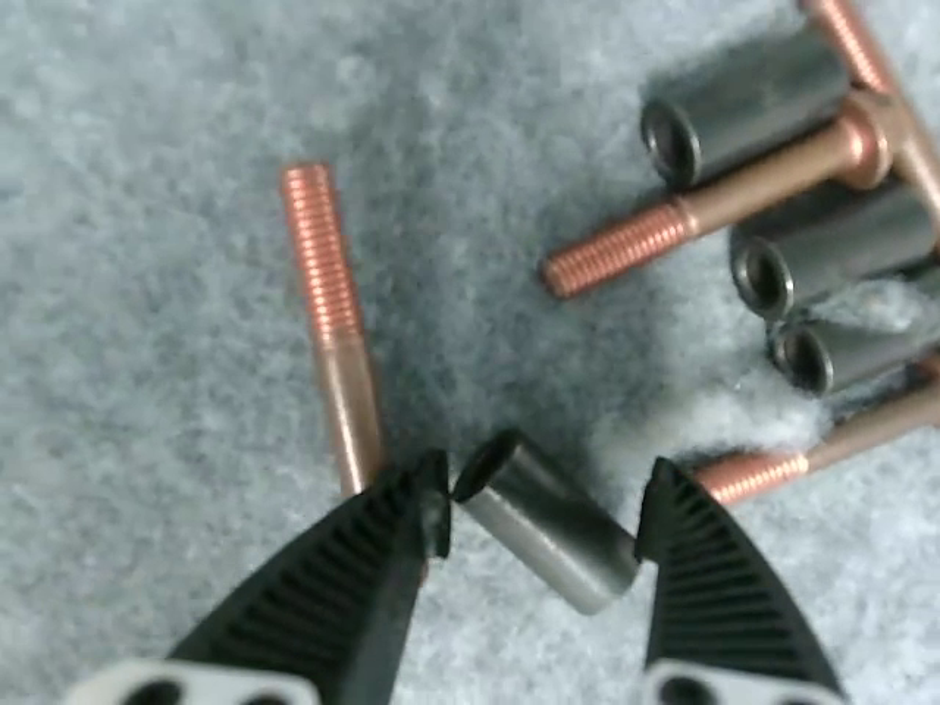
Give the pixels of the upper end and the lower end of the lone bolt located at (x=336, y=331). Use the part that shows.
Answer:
(x=303, y=164) and (x=367, y=491)
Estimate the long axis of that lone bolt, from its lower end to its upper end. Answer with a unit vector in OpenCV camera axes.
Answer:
x=-0.15, y=-0.97, z=-0.19
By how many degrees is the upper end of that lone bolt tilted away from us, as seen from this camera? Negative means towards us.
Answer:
-8
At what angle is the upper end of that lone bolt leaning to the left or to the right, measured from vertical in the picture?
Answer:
To the left by 11 degrees
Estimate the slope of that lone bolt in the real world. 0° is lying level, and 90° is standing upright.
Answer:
3 degrees
